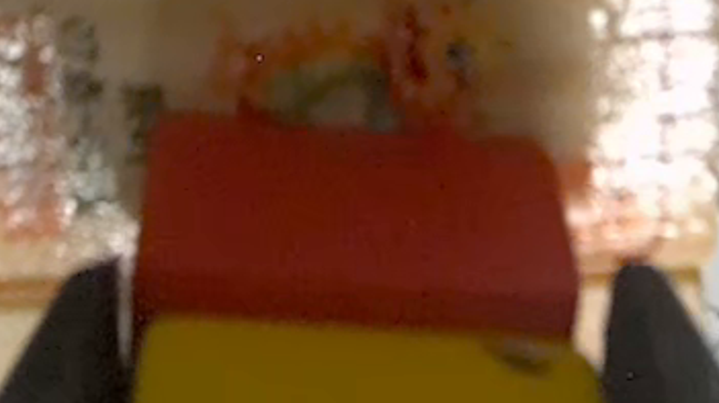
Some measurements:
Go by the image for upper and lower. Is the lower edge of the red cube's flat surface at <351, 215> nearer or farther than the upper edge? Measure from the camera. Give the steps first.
Normal (right, down, forward): [0.07, -0.76, -0.64]
Result: Nearer
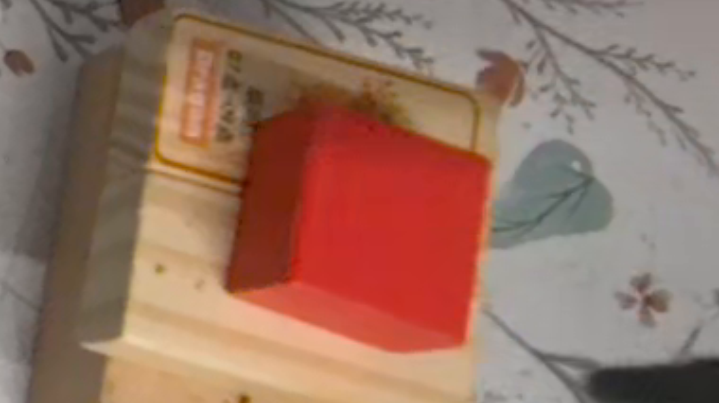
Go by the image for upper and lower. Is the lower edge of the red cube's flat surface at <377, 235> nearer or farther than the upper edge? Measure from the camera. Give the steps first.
Normal (right, down, forward): [0.62, -0.16, -0.77]
Result: Nearer
